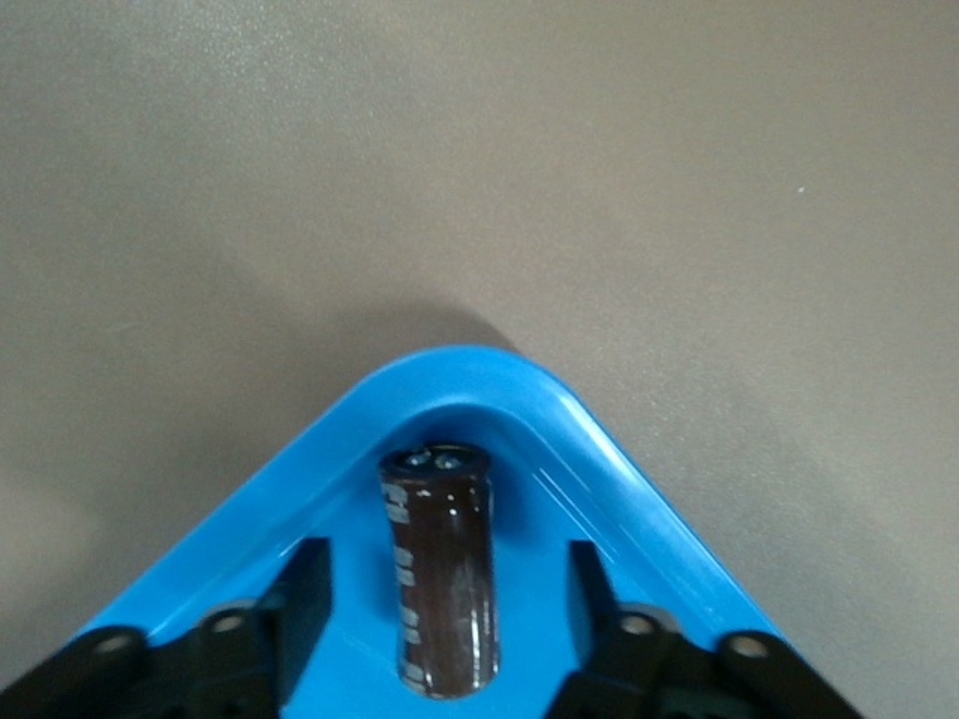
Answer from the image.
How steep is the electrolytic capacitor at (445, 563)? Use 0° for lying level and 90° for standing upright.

0°

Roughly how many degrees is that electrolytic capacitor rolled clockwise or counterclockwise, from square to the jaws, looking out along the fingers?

1° CCW

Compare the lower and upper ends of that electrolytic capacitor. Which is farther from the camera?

lower

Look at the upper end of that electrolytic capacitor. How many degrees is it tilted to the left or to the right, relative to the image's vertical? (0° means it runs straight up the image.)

3° left

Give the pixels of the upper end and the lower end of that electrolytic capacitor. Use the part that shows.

(438, 443) and (453, 698)

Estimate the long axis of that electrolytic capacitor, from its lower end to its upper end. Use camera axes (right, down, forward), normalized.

(-0.04, -0.98, -0.17)

